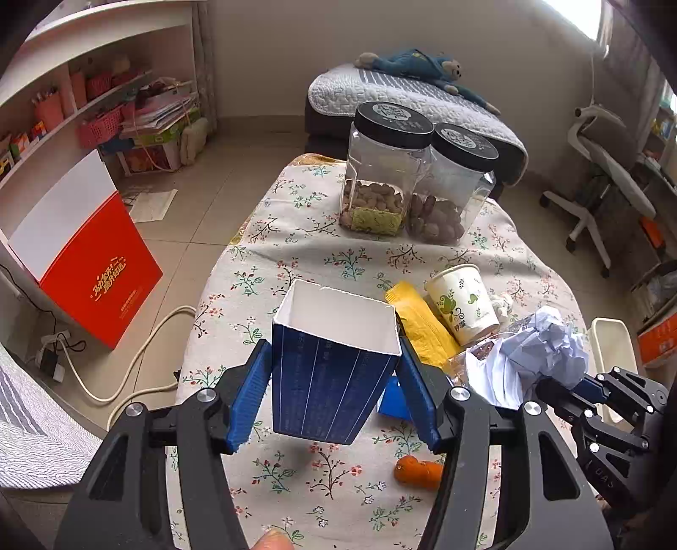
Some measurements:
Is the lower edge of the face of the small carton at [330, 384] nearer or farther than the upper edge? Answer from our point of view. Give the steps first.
Normal (right, down, forward): (-0.08, 0.46, -0.89)
Result: farther
